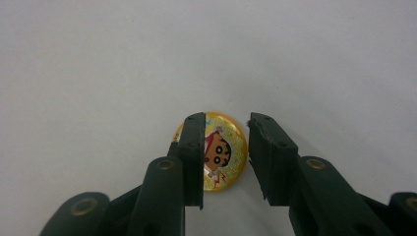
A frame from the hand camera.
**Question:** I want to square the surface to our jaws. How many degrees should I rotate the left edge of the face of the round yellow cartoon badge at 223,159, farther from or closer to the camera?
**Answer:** Turn it 1° farther from the camera.

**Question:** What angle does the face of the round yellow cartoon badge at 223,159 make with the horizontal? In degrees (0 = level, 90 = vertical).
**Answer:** 10°.

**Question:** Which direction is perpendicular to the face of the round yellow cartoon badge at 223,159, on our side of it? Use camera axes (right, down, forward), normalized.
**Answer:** [0.02, -0.06, -1.00]

